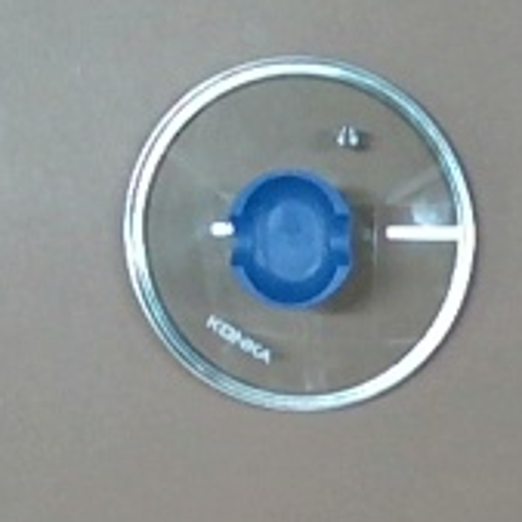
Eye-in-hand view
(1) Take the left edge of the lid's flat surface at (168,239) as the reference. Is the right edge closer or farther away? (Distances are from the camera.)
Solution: closer
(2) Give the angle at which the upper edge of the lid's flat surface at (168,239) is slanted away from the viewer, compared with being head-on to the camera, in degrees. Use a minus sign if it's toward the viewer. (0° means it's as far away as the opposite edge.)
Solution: 0
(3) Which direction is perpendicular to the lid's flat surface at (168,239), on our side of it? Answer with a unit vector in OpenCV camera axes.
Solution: (-0.13, 0.02, -0.99)
